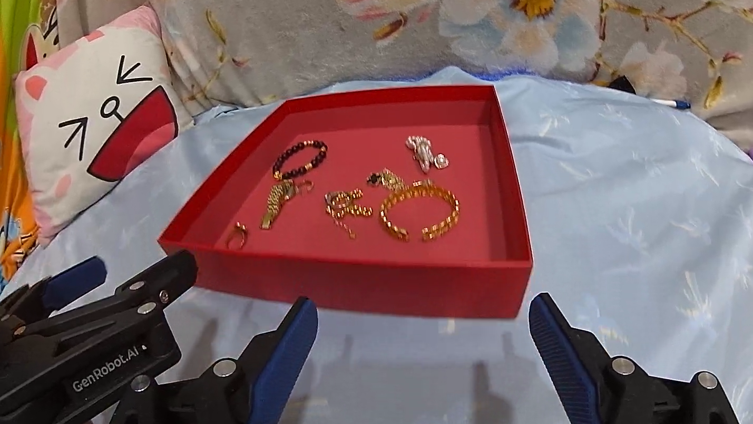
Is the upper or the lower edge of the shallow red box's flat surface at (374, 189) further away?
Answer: upper
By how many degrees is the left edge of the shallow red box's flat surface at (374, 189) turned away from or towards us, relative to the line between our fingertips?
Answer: away by 4 degrees
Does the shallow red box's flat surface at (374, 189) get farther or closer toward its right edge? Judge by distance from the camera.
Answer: closer
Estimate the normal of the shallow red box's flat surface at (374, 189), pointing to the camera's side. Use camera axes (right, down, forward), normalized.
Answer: (-0.17, -0.74, -0.65)
